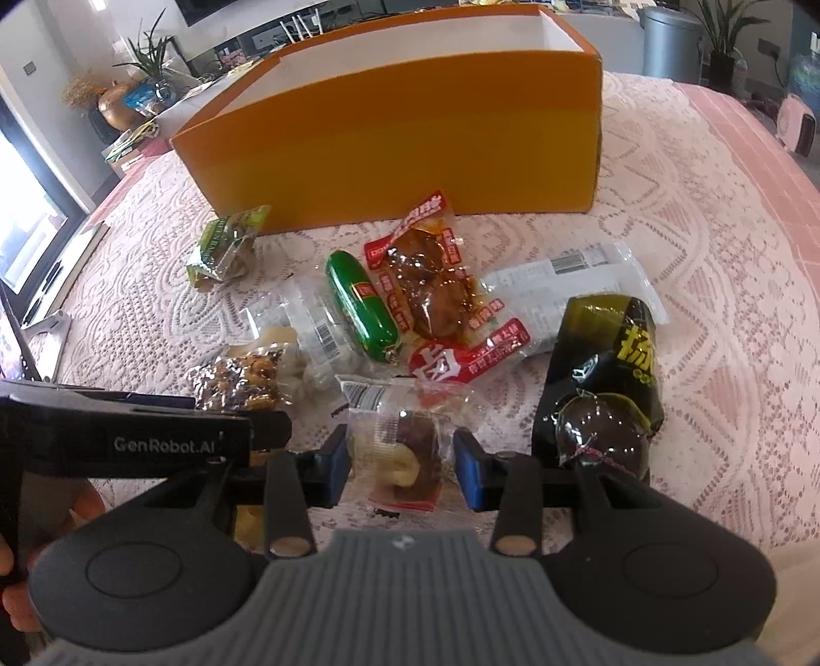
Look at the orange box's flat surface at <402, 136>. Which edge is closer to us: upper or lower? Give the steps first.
Normal (right, down, forward): x=-0.14, y=0.84, z=-0.52
Result: the upper edge
